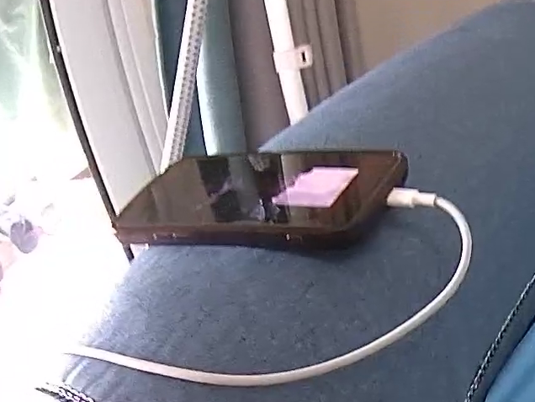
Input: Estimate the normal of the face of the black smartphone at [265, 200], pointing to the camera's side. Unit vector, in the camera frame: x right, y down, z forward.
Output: [-0.27, -0.84, -0.48]
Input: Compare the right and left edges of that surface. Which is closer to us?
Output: right
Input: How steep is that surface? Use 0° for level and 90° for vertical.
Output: 2 degrees
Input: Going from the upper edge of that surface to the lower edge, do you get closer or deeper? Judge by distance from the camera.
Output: closer
